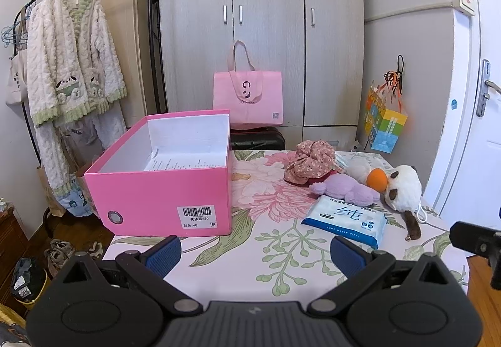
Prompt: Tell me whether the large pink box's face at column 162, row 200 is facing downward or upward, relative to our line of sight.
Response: downward

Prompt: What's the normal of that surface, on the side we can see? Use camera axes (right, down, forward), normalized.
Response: (0.05, 0.50, -0.87)

